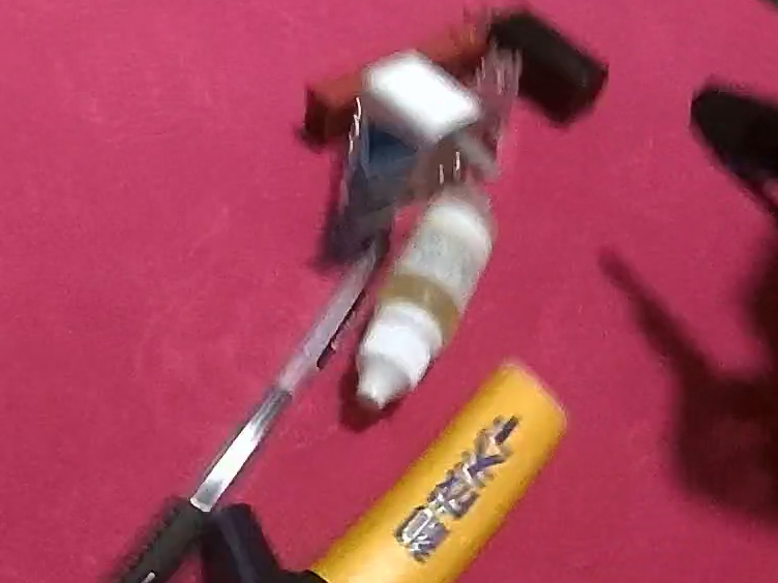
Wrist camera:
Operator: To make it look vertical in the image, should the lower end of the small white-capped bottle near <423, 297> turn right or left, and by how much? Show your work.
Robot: Ends: lower <372, 408>; upper <468, 183>
Result: turn it right by 23 degrees
